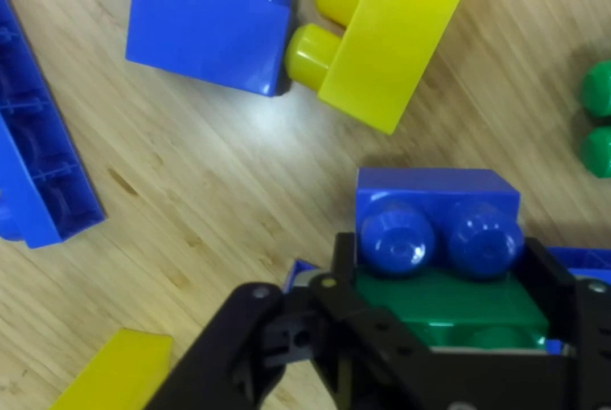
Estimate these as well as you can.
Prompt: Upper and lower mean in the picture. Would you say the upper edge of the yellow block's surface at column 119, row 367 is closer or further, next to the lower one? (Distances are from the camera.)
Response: further

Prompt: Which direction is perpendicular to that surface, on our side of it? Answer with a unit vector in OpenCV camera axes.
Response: x=0.23, y=-0.93, z=-0.29

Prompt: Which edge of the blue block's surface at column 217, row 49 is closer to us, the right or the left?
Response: the right edge

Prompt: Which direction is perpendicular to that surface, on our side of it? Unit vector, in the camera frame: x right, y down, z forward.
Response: x=-0.10, y=0.28, z=-0.96

